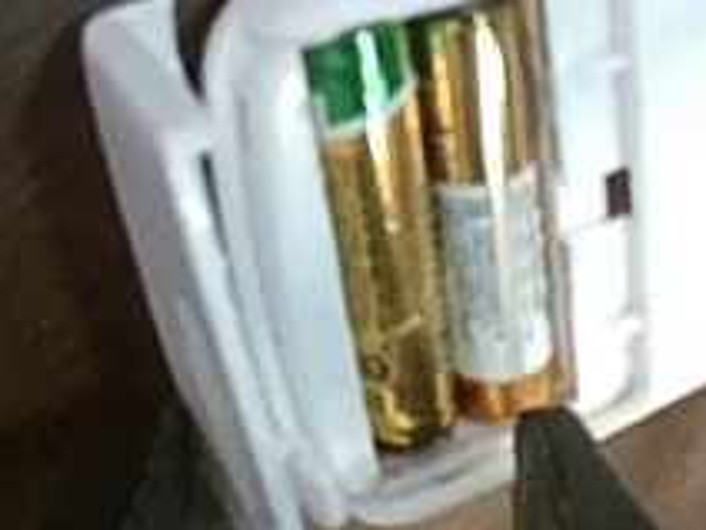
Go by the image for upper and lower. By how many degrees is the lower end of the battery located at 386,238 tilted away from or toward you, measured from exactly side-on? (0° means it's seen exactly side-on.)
29° away

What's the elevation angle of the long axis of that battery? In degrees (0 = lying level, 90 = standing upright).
2°

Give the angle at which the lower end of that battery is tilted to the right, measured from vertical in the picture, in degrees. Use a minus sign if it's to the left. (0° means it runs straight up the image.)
10

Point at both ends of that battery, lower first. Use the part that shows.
421,446 and 350,31

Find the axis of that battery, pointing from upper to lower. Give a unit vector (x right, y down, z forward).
(0.16, 0.86, 0.48)

